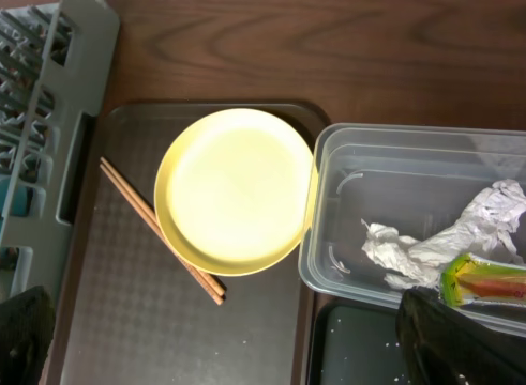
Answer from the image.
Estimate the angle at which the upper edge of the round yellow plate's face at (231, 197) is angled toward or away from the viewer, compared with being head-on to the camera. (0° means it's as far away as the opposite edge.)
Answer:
11° away
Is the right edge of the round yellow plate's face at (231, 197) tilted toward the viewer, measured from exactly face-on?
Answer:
yes
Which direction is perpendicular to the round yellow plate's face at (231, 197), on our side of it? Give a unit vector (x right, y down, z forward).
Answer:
[-0.20, -0.19, -0.96]
